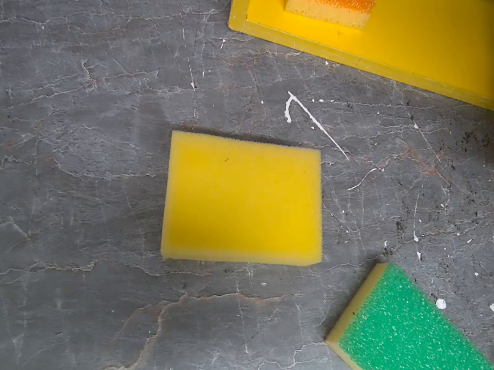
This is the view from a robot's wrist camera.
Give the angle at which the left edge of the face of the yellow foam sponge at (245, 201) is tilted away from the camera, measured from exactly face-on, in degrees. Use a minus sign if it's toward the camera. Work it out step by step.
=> Normal (right, down, forward): [0.24, -0.30, -0.92]
Result: -14
